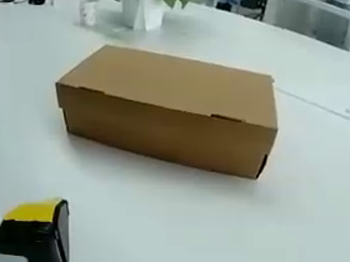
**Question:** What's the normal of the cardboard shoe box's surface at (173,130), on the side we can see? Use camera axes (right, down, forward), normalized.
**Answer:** [-0.26, 0.60, -0.76]

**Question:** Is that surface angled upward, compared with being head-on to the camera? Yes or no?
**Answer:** No.

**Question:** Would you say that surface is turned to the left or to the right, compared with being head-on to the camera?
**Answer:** Left.

